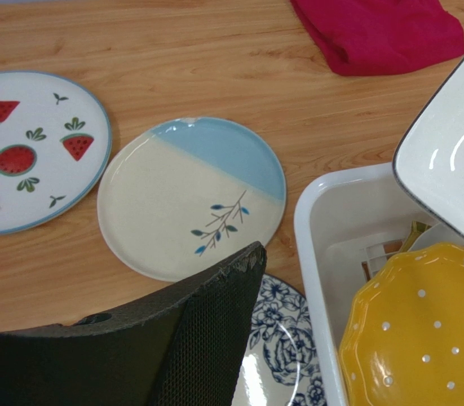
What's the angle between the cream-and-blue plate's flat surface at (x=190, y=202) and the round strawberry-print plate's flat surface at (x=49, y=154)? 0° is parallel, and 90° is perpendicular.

2°.

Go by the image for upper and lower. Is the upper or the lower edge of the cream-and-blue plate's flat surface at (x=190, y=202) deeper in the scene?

The upper edge.

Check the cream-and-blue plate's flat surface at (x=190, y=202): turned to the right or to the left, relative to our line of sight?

To the left.

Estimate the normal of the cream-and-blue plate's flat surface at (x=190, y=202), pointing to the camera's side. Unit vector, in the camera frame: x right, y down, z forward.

[-0.17, -0.34, -0.93]

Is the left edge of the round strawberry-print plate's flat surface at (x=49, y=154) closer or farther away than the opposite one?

Farther away.

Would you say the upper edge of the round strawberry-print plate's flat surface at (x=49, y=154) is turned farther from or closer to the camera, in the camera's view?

Farther from the camera.

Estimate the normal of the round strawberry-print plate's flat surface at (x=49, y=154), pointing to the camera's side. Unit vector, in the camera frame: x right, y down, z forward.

[-0.20, -0.35, -0.92]

